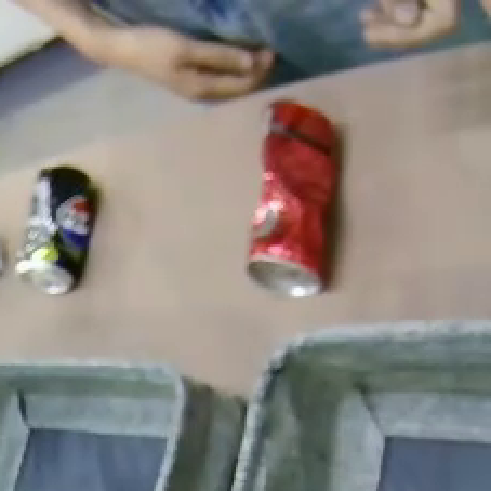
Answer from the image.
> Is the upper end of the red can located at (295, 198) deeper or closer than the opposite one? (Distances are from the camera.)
Deeper
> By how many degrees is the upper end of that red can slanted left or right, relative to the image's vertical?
Right by 5°
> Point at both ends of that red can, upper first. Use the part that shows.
(301, 103) and (284, 294)
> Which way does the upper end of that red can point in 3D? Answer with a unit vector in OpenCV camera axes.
(0.16, -0.91, 0.39)
